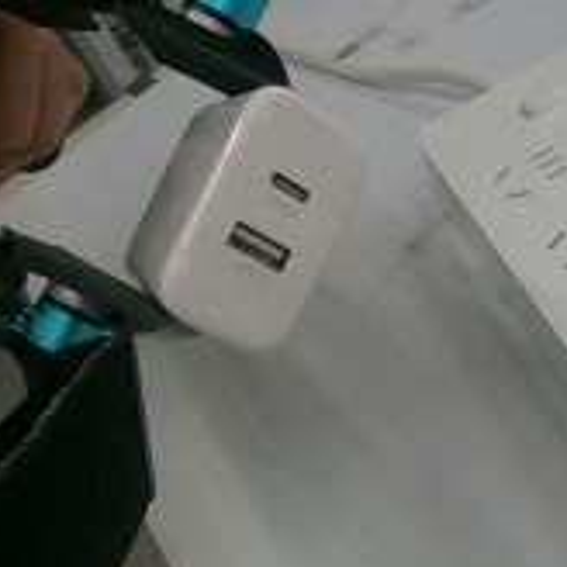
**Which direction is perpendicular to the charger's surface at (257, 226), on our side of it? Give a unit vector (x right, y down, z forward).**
x=0.20, y=0.06, z=-0.98

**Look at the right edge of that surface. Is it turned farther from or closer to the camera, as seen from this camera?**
Farther

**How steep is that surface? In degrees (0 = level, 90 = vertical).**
66 deg

